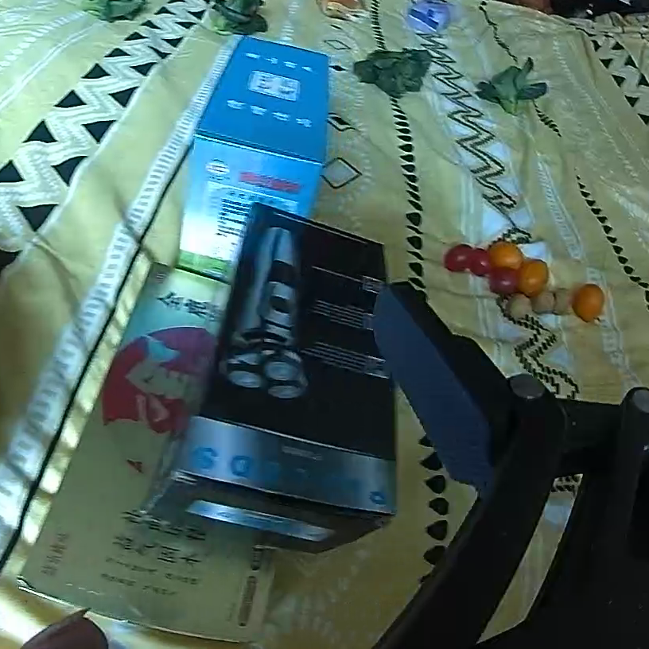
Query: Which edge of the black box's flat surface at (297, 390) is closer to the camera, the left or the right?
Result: the left edge
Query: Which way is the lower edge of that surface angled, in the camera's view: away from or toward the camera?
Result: toward the camera
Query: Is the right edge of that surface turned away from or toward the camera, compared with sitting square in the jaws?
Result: away from the camera
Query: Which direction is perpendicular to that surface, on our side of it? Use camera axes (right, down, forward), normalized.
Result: x=0.41, y=-0.60, z=-0.69
